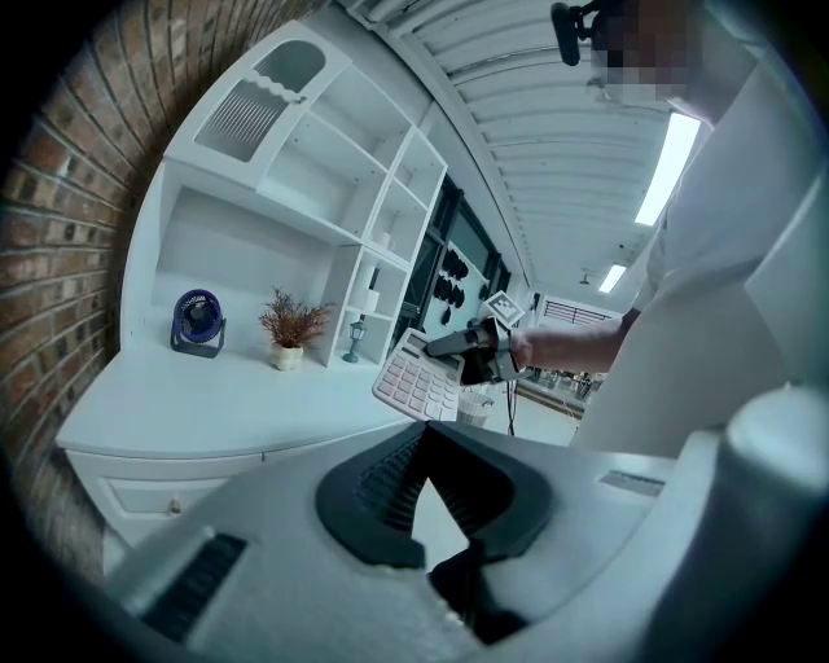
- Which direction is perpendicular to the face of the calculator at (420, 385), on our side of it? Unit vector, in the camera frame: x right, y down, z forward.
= x=0.41, y=-0.68, z=-0.61
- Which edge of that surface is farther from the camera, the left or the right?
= Right
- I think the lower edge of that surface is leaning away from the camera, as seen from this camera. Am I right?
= No
